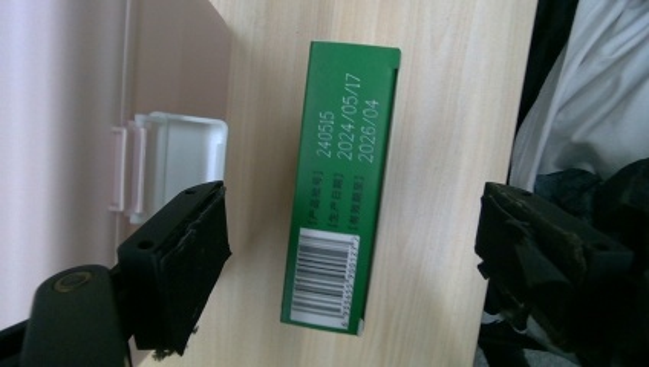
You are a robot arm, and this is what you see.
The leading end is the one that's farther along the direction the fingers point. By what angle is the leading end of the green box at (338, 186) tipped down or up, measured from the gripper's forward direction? up by 75°
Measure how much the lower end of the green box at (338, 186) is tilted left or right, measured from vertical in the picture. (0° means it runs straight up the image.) left by 7°
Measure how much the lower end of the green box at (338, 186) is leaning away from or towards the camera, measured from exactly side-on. away by 4°
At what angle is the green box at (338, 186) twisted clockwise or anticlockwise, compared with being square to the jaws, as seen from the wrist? clockwise by 7°
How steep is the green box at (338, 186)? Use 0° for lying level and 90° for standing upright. 2°
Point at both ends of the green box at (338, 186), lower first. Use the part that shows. (320, 329) and (357, 44)
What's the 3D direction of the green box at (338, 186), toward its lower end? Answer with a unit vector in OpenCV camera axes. [-0.13, 0.99, 0.05]
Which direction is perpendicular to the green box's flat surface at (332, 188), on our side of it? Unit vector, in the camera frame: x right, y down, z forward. [-0.07, 0.05, -1.00]
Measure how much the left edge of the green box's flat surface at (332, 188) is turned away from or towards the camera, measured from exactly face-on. away by 2°
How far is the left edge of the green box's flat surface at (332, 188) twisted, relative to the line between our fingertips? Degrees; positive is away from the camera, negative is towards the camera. 4
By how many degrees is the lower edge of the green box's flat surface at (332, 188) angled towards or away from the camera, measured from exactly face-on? away by 4°
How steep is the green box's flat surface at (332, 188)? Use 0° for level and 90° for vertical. 2°
